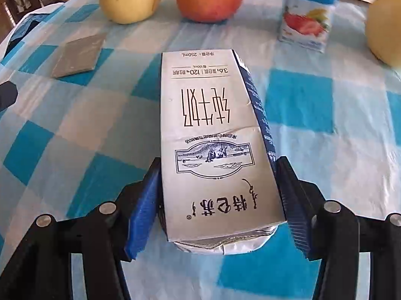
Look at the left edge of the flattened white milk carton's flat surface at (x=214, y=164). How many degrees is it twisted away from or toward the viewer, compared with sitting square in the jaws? Toward the viewer by 2 degrees
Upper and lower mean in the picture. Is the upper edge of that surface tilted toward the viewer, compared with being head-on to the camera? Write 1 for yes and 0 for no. 0
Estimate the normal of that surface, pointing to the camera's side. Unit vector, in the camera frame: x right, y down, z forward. [-0.05, -0.46, -0.89]
